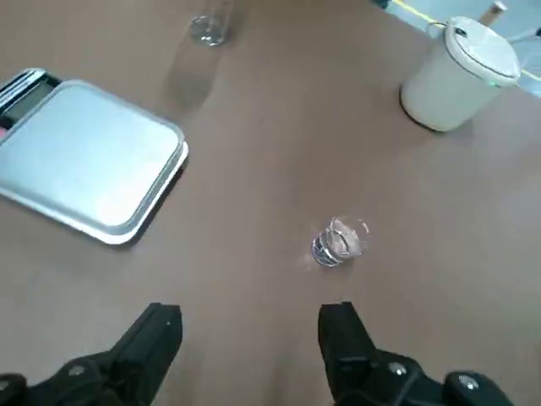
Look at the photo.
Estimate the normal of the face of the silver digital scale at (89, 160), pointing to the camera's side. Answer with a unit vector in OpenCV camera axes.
(0.30, -0.40, -0.86)
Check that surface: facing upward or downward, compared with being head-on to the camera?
Up.
